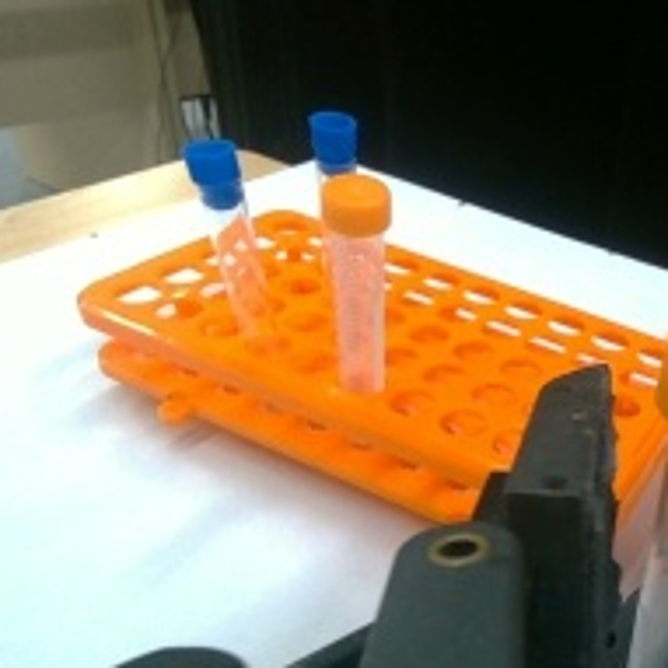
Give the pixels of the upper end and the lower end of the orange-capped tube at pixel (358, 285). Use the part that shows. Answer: (352, 175) and (363, 390)
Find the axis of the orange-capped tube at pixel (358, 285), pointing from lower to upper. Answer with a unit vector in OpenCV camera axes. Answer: (-0.05, -0.75, -0.66)
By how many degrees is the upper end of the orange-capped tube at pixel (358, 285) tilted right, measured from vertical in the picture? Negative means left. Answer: -3
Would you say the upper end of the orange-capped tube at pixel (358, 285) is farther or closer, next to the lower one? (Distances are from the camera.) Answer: closer
